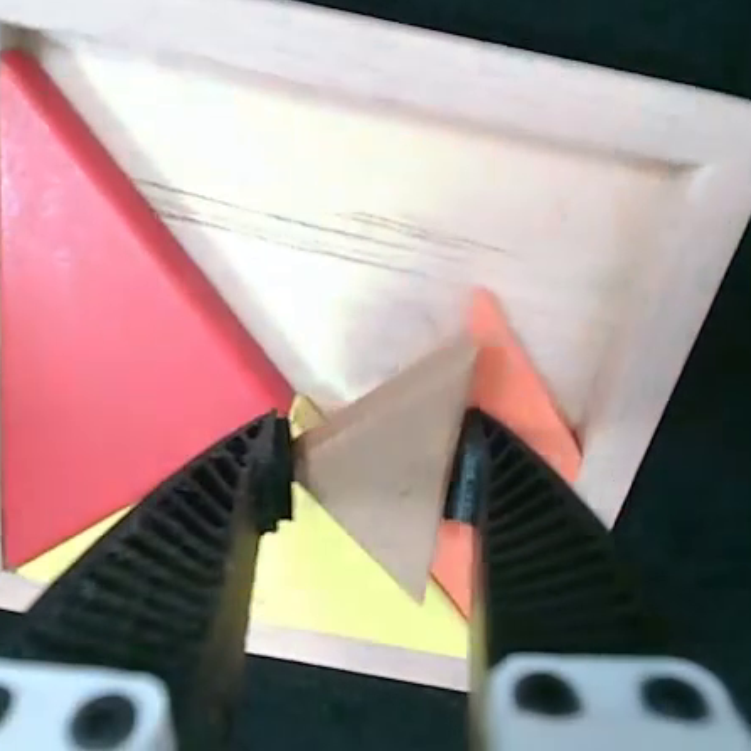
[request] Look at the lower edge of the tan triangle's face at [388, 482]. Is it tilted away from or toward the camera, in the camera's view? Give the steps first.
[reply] Normal (right, down, forward): x=-0.02, y=0.46, z=-0.89
Result: away from the camera
